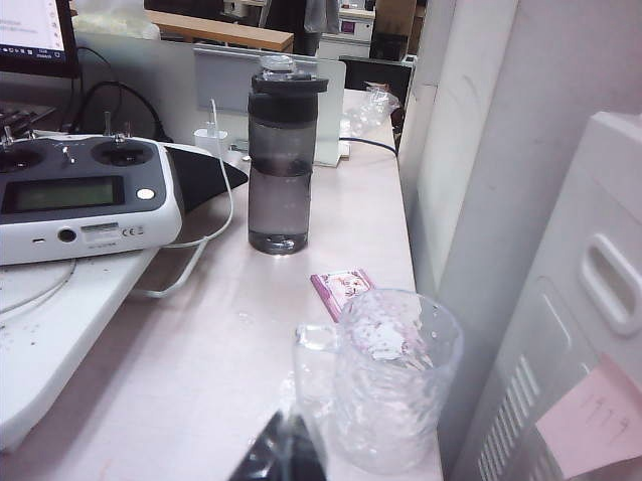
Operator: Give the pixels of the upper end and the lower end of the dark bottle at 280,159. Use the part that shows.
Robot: 285,55 and 276,254
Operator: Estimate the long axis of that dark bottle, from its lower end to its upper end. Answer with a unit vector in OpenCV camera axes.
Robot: x=0.09, y=-0.86, z=-0.50
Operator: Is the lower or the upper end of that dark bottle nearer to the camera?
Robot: the upper end
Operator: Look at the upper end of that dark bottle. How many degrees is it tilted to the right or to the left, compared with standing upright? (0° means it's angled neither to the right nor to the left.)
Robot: 1° to the right
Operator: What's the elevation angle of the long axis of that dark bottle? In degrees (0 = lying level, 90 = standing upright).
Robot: 89°
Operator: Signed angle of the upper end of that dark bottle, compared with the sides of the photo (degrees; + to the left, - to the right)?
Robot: -3
